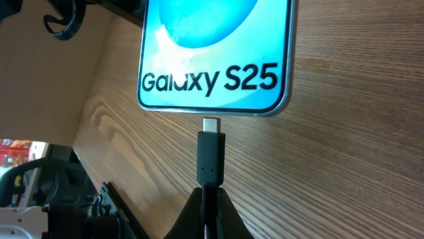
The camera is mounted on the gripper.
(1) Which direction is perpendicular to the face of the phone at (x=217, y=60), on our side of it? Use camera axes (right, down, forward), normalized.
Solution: x=-0.49, y=-0.08, z=-0.87
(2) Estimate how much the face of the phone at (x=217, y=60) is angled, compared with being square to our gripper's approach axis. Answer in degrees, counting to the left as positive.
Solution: 33
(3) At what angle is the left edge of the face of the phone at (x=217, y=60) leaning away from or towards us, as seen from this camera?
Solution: Away by 30°.
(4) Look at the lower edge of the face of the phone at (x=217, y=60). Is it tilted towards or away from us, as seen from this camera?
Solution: Towards.
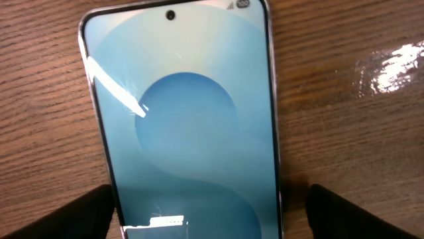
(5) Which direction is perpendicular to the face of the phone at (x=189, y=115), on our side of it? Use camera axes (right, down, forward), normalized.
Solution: x=0.00, y=0.18, z=-0.98
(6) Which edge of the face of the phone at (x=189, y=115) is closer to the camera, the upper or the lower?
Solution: Upper.
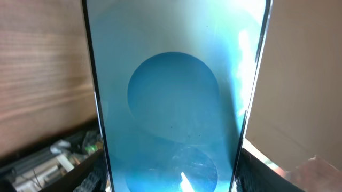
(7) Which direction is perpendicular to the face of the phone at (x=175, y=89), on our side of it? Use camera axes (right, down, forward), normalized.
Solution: x=0.00, y=0.31, z=-0.95
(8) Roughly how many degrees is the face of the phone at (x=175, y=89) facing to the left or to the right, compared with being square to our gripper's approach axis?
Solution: 0°.
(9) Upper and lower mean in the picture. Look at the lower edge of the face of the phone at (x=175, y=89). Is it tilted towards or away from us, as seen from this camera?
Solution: Away.
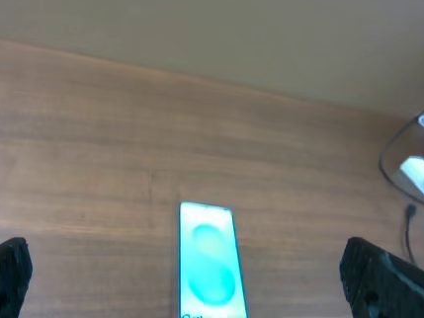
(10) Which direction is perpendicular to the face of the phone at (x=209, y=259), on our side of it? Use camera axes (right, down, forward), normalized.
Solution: x=0.30, y=-0.70, z=-0.64
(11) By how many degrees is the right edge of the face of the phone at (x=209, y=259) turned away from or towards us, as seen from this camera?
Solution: Away by 20°.
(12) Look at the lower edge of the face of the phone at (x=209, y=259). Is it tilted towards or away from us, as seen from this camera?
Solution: Towards.
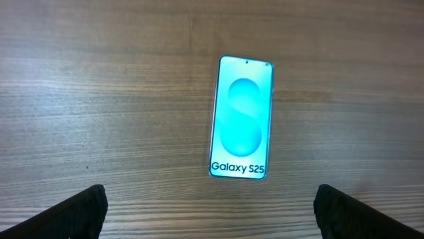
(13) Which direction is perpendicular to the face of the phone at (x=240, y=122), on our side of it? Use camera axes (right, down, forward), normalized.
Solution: x=0.14, y=-0.09, z=-0.99
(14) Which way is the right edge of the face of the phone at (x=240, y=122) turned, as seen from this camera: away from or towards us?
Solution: Away.
